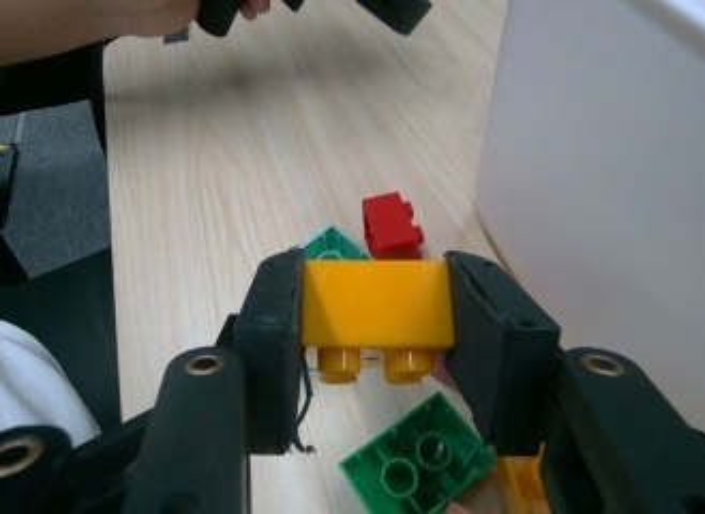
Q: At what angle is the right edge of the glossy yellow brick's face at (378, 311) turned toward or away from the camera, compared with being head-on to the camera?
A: 4 degrees away
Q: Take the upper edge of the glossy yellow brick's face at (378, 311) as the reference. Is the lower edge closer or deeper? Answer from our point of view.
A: closer
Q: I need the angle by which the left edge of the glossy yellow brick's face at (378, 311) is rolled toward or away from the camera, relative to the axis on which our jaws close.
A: 2 degrees away
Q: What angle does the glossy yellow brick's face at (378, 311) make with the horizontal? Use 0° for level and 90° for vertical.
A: 16 degrees
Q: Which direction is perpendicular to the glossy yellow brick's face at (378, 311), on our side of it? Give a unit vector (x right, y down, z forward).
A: (0.01, -0.33, -0.94)
